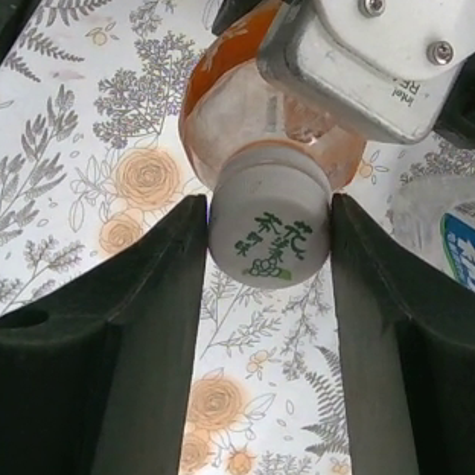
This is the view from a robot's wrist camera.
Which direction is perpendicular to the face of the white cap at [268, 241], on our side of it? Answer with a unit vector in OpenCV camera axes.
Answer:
x=-0.05, y=0.53, z=-0.85
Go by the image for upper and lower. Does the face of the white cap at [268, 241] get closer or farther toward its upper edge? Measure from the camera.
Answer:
closer
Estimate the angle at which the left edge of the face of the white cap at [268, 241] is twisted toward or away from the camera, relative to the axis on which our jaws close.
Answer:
1 degree toward the camera
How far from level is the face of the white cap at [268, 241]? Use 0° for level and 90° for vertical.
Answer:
16 degrees
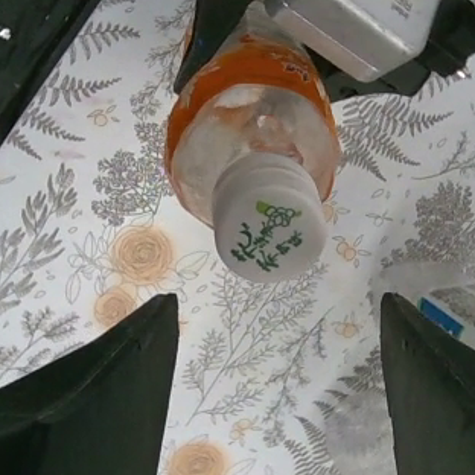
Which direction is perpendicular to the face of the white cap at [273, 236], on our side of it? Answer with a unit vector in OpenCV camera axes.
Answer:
x=0.00, y=0.54, z=-0.84
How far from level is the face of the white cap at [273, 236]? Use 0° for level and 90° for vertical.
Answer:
20 degrees
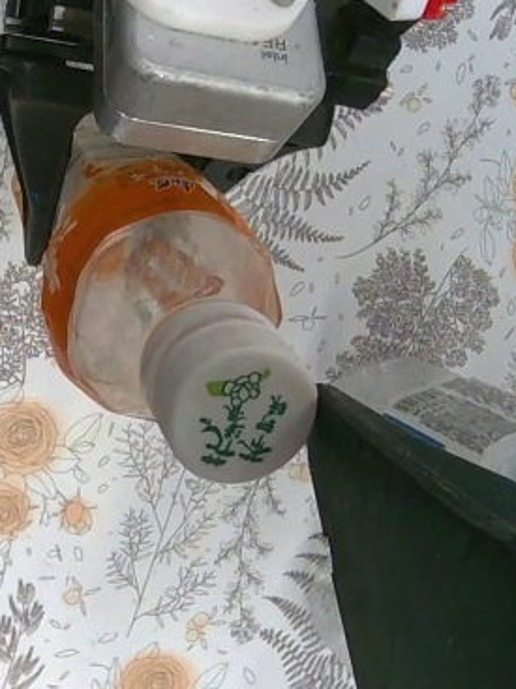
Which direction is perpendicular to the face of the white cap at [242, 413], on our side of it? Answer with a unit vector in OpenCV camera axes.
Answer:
x=0.34, y=0.37, z=-0.86
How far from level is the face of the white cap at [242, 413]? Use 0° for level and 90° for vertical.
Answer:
11 degrees
